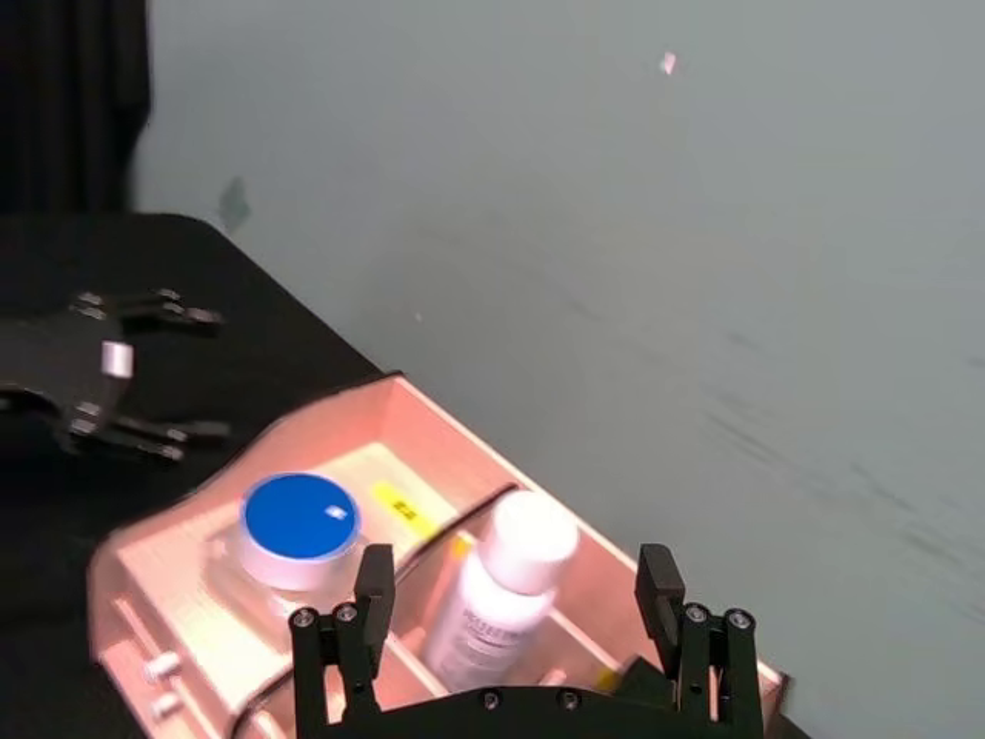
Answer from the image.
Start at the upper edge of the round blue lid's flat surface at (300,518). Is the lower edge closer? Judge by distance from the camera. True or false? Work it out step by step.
Normal (right, down, forward): [0.31, -0.81, -0.49]
Result: True
